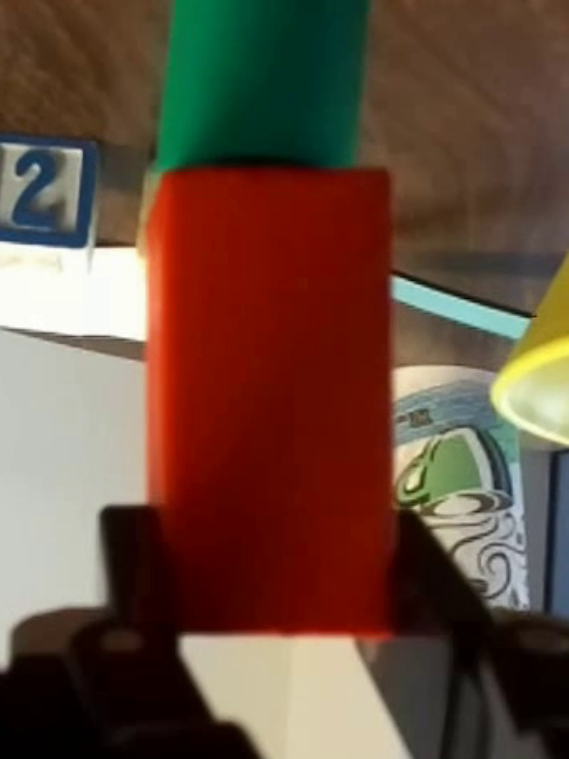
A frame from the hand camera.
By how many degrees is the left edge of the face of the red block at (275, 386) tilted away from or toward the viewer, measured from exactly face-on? Toward by 5 degrees
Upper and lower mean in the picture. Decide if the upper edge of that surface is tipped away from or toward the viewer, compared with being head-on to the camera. Away
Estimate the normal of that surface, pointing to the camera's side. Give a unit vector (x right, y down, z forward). (0.08, -0.20, -0.98)
